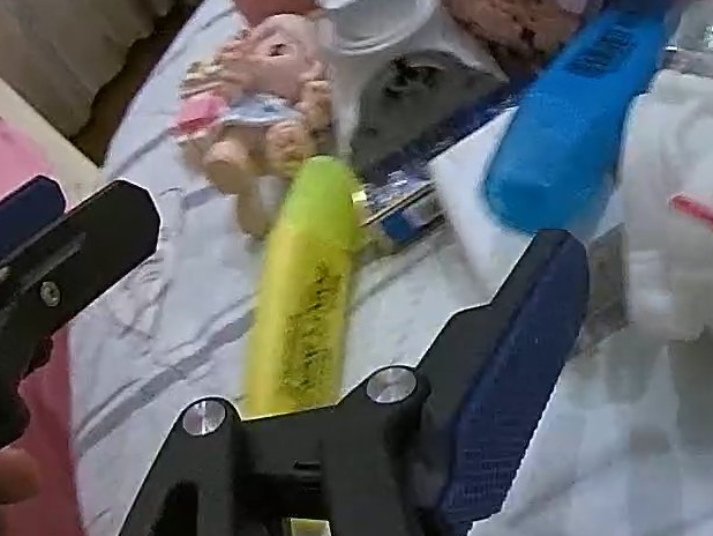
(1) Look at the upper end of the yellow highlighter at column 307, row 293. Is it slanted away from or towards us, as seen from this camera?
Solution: Away
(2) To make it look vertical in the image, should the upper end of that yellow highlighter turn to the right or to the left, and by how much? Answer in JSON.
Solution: {"turn": "left", "degrees": 10}
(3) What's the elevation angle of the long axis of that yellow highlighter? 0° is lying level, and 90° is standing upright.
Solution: 3 deg
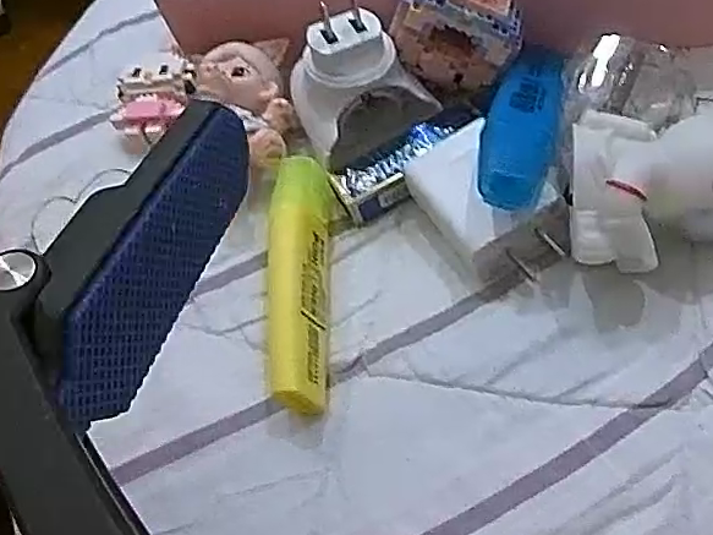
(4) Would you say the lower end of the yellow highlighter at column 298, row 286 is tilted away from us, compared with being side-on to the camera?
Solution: No
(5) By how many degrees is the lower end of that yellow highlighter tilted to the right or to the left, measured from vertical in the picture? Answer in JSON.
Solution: {"direction": "left", "degrees": 1}
